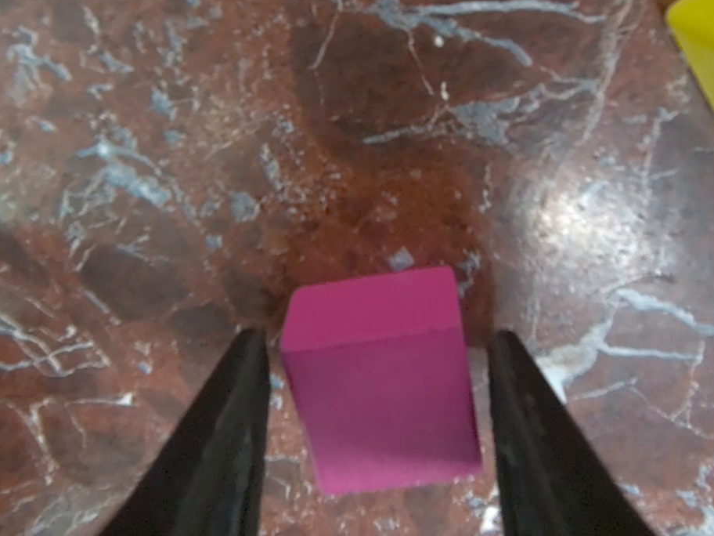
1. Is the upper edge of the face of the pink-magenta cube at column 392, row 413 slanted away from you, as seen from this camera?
No
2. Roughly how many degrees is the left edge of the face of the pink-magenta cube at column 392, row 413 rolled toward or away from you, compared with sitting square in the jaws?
3° away
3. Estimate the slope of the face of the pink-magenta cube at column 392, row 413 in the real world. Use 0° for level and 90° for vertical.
1°
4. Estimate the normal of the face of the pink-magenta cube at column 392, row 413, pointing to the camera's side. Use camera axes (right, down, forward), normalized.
[-0.08, 0.60, -0.80]
